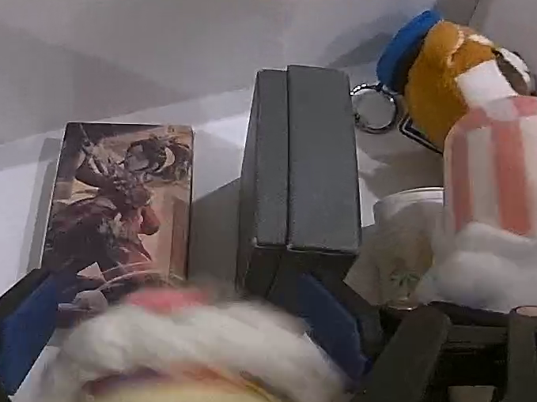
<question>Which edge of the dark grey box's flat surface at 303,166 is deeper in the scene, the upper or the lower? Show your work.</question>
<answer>Normal (right, down, forward): x=0.10, y=-0.50, z=-0.86
Result: upper</answer>
